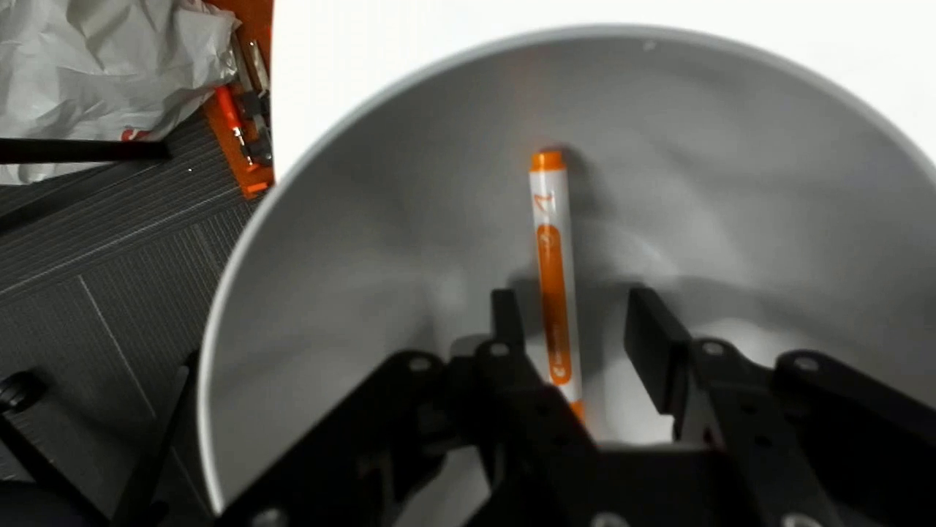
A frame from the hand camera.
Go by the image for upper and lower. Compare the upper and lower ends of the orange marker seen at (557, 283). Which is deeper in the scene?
lower
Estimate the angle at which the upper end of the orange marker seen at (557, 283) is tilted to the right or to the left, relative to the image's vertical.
5° left
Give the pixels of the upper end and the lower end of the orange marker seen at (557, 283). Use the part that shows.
(546, 150) and (569, 420)
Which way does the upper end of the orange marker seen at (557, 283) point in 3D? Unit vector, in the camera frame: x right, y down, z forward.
(-0.13, -0.94, -0.32)
